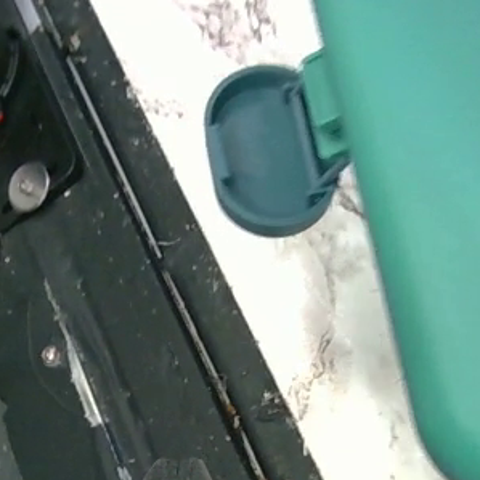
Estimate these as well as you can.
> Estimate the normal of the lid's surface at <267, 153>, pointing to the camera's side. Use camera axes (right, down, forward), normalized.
[0.02, -0.36, -0.93]
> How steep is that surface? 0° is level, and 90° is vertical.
25 deg
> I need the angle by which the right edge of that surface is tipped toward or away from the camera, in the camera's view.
Away from the camera by 4 deg
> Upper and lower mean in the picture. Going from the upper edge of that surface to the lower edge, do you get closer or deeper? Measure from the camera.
Closer
